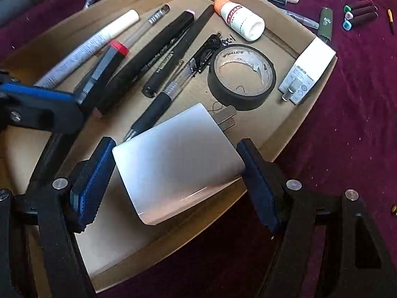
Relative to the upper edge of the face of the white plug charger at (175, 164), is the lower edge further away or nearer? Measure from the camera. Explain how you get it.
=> Normal (right, down, forward): x=-0.07, y=-0.34, z=-0.94
Result: nearer
